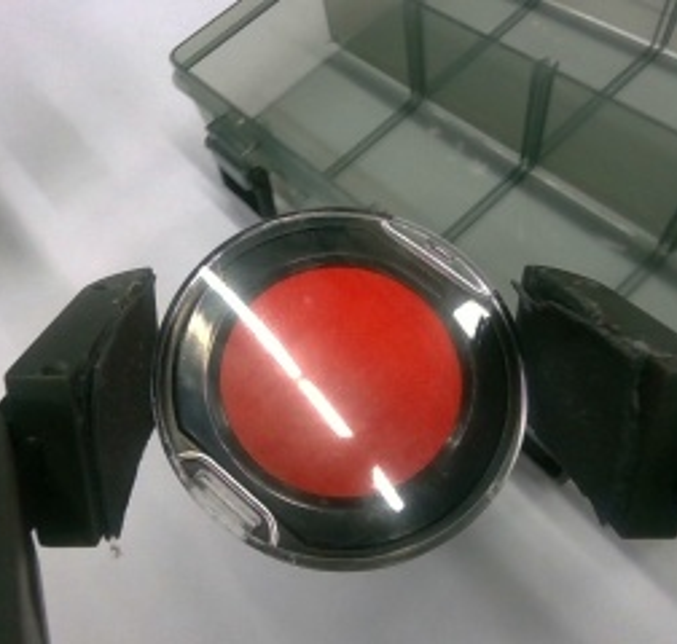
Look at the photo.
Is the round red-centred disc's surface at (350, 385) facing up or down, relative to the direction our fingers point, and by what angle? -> 39° up
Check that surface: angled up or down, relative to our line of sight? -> up
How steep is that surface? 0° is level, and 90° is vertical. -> 13°
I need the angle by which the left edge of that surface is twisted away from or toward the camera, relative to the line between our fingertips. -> 3° away from the camera
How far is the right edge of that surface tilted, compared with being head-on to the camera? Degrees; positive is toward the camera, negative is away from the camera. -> -3
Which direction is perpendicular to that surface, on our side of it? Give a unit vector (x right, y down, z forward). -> [0.03, -0.36, -0.93]
